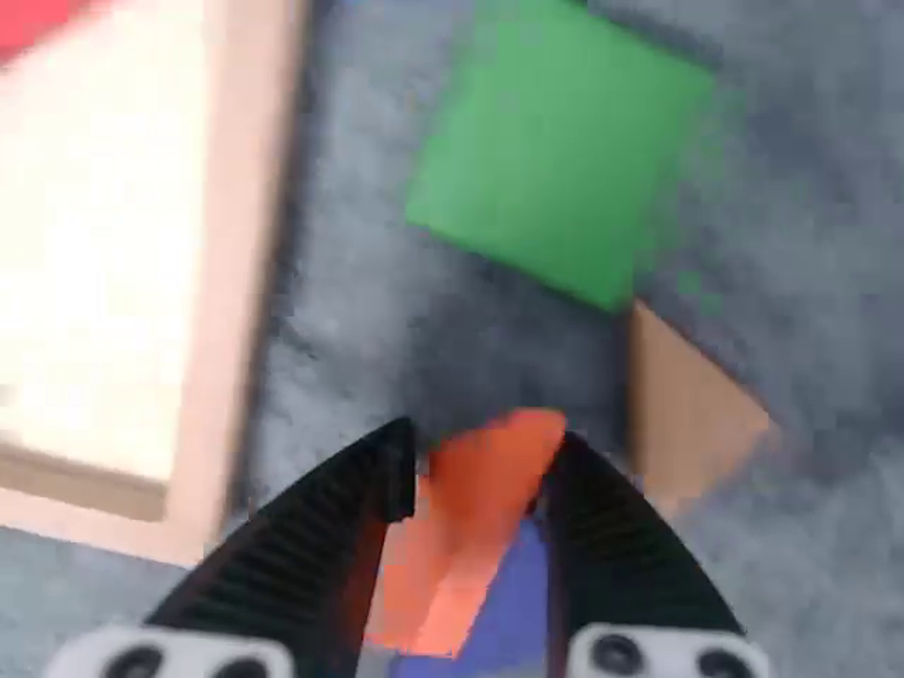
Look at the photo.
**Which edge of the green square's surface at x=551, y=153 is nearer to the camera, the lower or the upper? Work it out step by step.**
Normal (right, down, forward): [-0.04, 0.43, -0.90]
Result: upper

